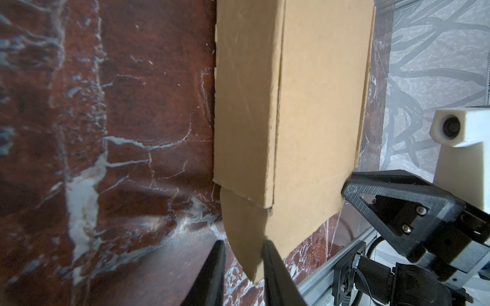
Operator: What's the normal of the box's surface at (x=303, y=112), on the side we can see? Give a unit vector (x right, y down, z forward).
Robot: [0.68, 0.14, -0.72]
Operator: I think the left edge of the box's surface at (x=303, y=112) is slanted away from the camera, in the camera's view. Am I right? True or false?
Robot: false
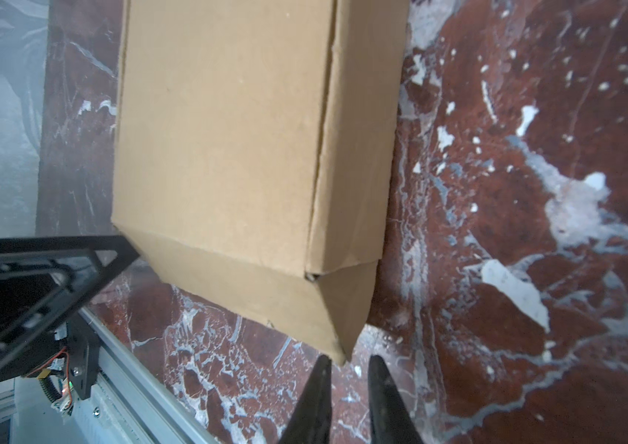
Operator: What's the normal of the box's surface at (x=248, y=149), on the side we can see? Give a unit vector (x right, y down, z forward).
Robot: [-0.60, -0.04, -0.80]
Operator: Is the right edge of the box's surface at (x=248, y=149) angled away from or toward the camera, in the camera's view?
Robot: toward the camera
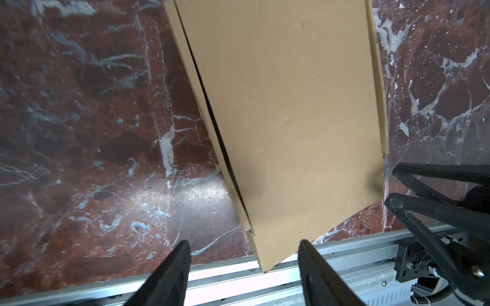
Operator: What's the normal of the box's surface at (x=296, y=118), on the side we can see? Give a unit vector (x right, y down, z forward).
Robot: [0.32, 0.17, -0.93]
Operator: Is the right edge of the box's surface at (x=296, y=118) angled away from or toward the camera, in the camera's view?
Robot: away from the camera
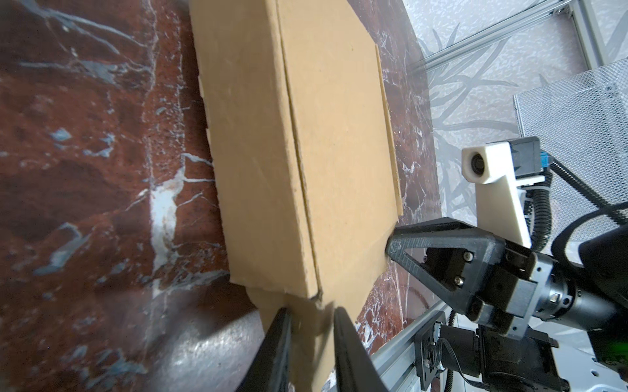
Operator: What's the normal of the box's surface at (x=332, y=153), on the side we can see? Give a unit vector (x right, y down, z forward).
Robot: [0.84, -0.09, -0.54]
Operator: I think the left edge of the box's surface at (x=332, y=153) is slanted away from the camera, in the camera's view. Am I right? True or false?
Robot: false
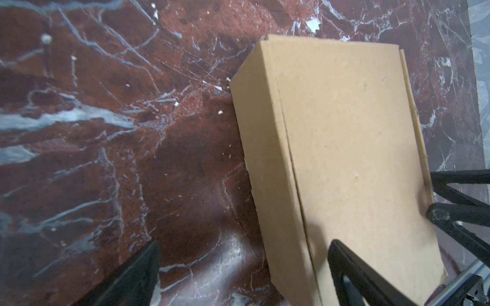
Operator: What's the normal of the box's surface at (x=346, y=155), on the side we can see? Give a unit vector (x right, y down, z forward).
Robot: [0.43, -0.08, -0.90]
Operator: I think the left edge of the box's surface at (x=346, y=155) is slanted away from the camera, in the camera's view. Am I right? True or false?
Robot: false
